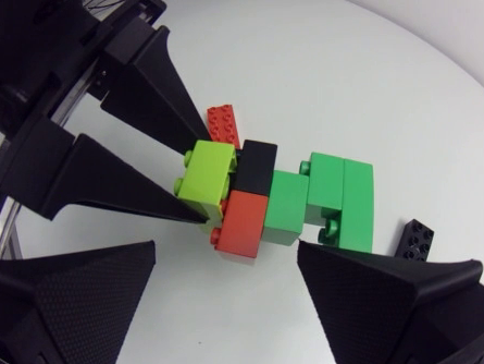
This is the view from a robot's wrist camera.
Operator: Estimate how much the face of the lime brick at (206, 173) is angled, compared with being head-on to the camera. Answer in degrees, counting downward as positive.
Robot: -27
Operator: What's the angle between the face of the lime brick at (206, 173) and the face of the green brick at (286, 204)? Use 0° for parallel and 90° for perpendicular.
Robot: 2°.
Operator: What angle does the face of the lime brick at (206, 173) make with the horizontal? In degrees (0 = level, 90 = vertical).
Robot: 3°.
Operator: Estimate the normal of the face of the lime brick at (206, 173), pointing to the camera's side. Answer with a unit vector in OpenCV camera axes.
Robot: (-0.05, -0.42, -0.91)
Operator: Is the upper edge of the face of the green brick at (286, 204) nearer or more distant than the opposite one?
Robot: More distant.
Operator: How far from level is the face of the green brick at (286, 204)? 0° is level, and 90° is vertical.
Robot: 3°.
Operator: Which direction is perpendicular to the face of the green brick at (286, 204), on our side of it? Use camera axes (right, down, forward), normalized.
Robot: (-0.04, -0.45, -0.89)
